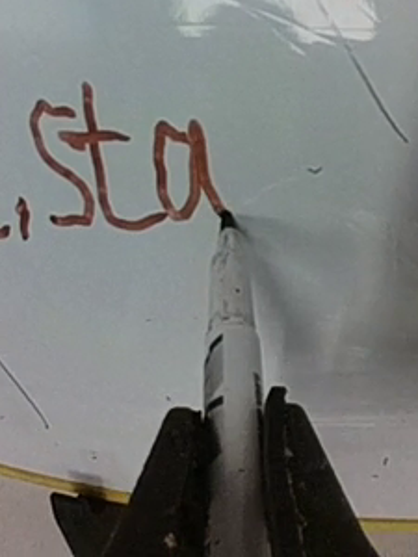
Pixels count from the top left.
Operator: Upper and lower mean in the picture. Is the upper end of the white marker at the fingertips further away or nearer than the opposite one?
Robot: Further away.
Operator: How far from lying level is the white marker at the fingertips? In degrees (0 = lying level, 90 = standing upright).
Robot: 35 degrees.
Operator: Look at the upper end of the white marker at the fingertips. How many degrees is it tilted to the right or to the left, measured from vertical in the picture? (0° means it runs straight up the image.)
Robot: 2 degrees to the left.
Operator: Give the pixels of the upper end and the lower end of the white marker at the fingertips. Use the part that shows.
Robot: (228, 212) and (239, 556)
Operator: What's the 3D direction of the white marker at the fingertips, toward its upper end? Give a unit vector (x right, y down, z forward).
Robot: [0.02, -0.48, 0.87]
